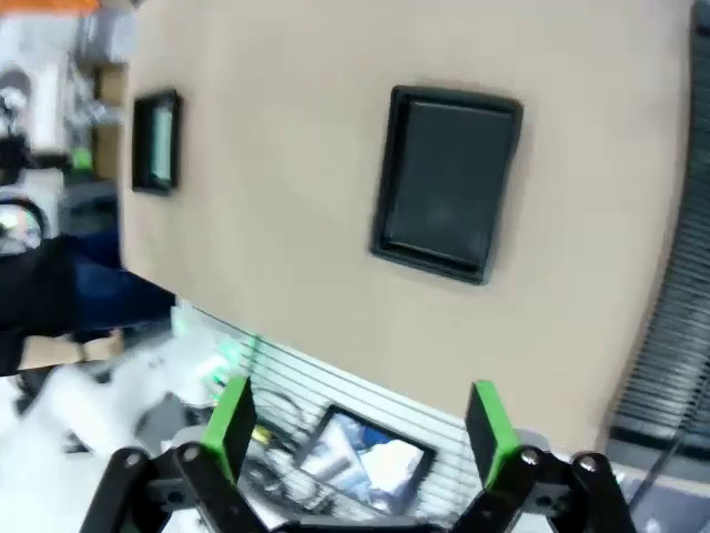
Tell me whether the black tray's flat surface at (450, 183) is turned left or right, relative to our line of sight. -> Left.
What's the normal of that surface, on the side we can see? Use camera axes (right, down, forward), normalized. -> (-0.48, 0.23, -0.85)
